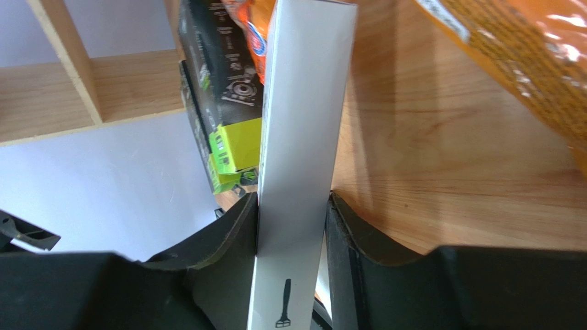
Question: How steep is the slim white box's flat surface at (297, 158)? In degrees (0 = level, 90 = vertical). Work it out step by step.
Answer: Normal (right, down, forward): [0.12, 0.28, -0.95]
Up: [-0.87, 0.27, -0.41]
Result: 69 degrees.

